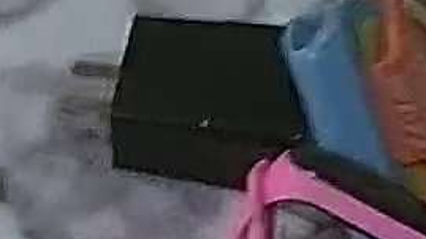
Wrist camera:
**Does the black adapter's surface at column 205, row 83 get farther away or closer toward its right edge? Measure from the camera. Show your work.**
Normal (right, down, forward): (-0.16, -0.70, -0.70)
Result: closer

